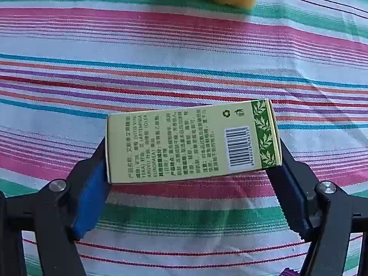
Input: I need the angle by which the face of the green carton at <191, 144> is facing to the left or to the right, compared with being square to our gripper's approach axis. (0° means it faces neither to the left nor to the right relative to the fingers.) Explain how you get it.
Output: Normal (right, down, forward): x=-0.06, y=-0.19, z=-0.98
Fingers: x=0.03, y=-0.50, z=0.86
Result: To the left by 3 degrees
